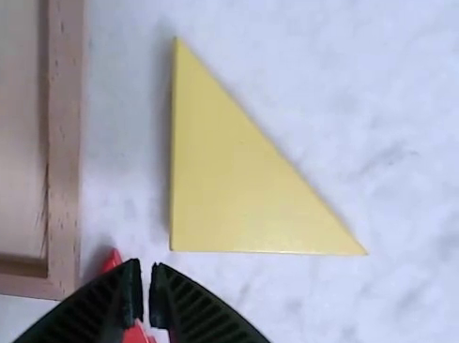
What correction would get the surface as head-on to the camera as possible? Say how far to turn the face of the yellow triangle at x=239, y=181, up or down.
Turn it up by 16°.

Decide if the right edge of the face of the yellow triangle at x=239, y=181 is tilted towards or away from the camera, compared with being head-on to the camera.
Away from the camera.

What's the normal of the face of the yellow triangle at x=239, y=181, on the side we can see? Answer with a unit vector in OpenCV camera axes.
x=0.13, y=0.25, z=-0.96

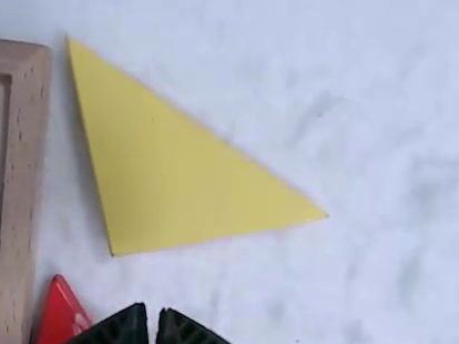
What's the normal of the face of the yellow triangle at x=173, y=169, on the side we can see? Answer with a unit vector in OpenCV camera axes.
x=0.11, y=-0.02, z=-0.99

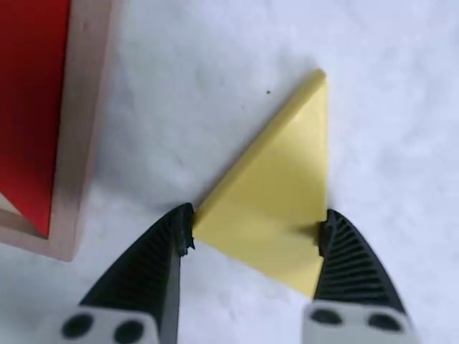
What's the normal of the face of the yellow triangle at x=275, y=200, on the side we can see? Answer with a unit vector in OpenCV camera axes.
x=-0.04, y=0.51, z=-0.86

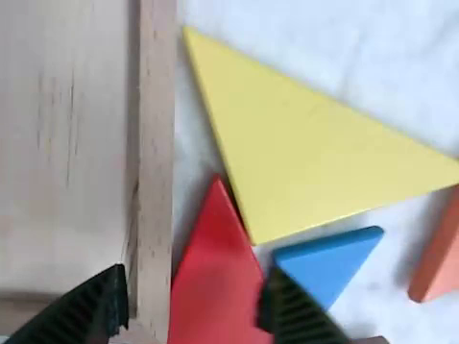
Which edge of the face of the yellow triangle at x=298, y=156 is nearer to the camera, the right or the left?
The left edge.

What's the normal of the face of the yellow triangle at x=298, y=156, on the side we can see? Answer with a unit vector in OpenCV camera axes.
x=0.10, y=0.09, z=-0.99

